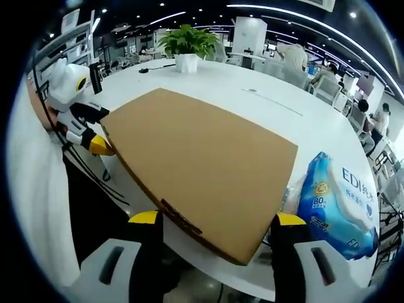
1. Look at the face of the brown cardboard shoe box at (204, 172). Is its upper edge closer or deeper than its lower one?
deeper
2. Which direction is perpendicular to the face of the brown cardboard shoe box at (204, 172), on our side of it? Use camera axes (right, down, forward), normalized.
x=-0.01, y=-0.69, z=-0.73
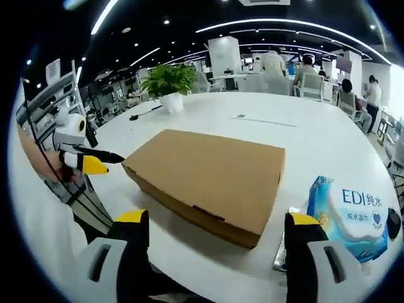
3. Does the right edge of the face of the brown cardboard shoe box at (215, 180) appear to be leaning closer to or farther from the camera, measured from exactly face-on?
closer to the camera
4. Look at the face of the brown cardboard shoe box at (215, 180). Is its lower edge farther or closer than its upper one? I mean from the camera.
closer
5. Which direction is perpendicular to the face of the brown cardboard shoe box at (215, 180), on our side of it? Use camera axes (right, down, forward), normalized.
x=-0.20, y=-0.80, z=-0.57
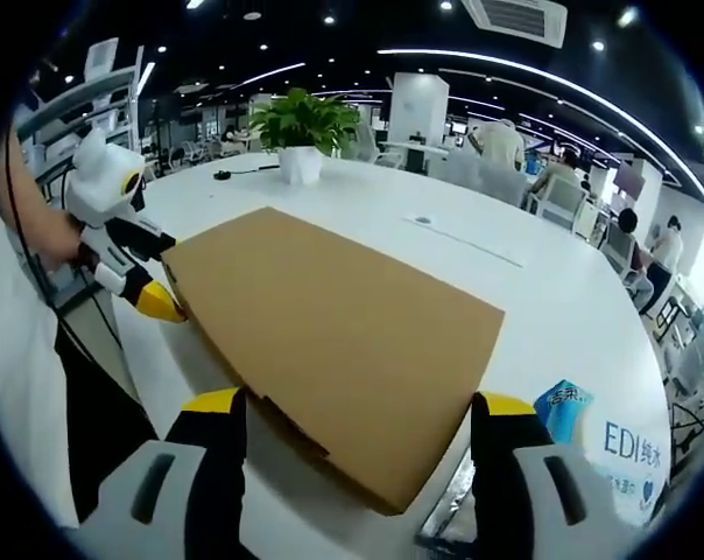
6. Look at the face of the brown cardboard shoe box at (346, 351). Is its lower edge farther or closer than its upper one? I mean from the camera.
closer
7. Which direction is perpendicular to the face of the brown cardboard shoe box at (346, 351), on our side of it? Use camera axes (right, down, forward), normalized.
x=0.04, y=-0.79, z=-0.61
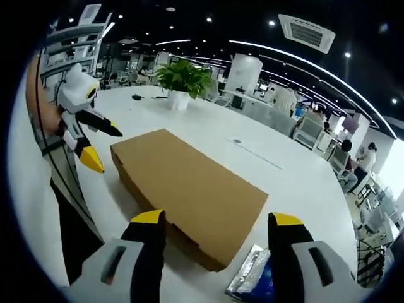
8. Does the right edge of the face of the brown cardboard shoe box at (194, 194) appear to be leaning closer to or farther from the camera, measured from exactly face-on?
farther from the camera
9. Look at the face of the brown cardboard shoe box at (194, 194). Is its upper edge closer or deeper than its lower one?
deeper
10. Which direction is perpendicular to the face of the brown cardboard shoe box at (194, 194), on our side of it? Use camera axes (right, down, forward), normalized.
x=0.19, y=-0.82, z=-0.54
